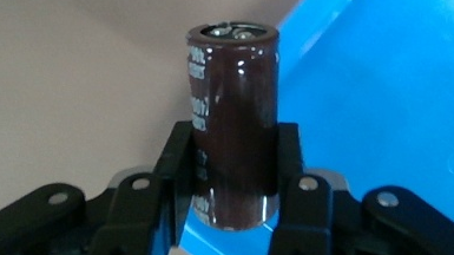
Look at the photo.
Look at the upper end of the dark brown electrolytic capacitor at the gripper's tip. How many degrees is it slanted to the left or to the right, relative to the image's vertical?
left by 3 degrees

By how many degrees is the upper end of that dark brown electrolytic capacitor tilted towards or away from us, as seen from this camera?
towards by 27 degrees

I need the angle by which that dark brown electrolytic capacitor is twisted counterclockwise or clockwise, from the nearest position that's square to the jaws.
CCW by 1 degree

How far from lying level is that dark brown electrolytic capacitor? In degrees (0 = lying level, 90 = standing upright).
0 degrees

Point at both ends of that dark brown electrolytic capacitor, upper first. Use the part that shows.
x=230, y=21 and x=242, y=230

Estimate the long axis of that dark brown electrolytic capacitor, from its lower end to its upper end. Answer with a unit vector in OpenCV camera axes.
[-0.07, -0.89, -0.45]

